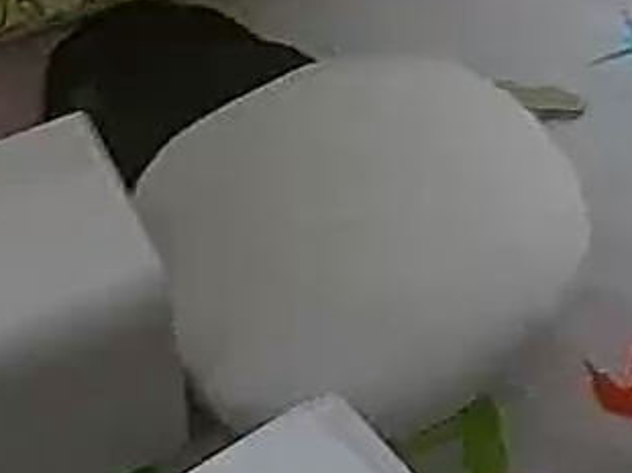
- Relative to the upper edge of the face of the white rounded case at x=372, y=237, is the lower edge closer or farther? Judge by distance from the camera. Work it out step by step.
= Normal (right, down, forward): (0.04, -0.55, -0.84)
Result: Closer
